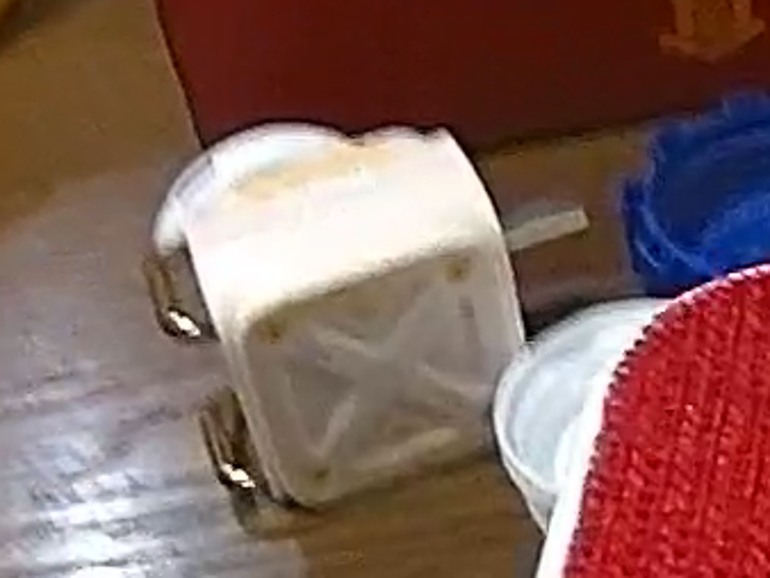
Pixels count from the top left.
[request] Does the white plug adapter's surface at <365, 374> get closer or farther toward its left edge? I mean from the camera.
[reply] Closer
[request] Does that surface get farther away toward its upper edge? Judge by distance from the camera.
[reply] No
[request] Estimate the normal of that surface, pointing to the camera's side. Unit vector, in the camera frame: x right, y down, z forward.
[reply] (0.23, 0.51, -0.83)
